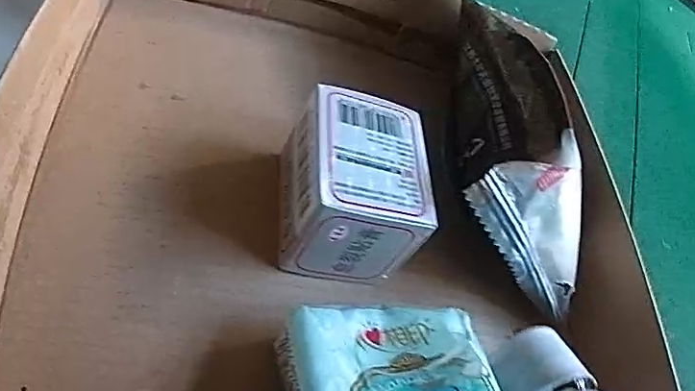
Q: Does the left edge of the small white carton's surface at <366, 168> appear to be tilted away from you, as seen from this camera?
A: No
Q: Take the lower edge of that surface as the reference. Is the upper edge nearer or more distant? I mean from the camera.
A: More distant
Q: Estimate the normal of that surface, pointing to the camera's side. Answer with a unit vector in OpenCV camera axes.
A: (0.38, -0.58, -0.72)
